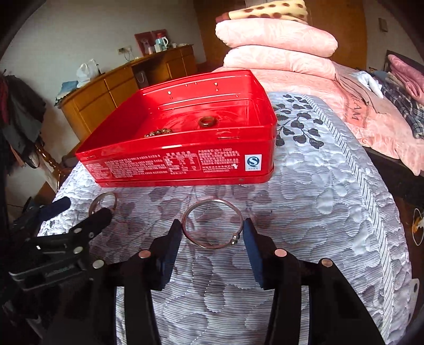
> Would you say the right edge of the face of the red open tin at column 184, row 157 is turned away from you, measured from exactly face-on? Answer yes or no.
no
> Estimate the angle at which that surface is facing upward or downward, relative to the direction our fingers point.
35° downward
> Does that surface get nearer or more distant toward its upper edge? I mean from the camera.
nearer
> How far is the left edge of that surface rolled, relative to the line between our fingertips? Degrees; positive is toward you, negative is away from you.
-5
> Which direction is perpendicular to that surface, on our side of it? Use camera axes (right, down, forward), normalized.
[-0.09, 0.73, -0.68]
